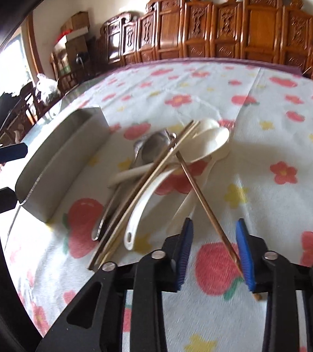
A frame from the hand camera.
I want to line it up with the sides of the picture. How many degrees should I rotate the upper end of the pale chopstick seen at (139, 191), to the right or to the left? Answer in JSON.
{"turn": "left", "degrees": 35}
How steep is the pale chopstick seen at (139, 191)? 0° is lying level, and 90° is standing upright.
8°
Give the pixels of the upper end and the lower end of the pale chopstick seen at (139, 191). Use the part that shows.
(196, 119) and (93, 268)
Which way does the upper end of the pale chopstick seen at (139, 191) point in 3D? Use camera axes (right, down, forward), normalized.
(0.59, -0.78, 0.21)
